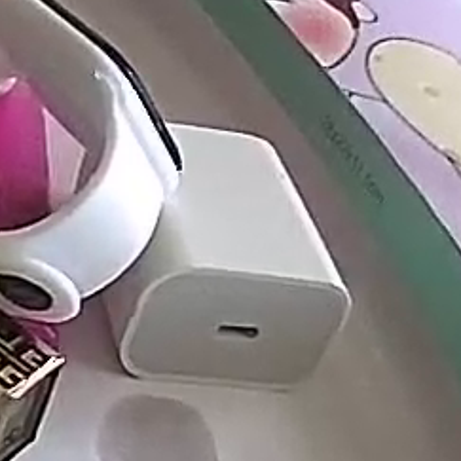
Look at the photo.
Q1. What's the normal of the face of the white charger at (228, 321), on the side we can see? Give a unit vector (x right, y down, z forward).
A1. [0.30, 0.64, -0.71]

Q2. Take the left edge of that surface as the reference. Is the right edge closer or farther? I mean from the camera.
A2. farther

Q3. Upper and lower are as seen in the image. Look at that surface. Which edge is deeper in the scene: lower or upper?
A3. the lower edge

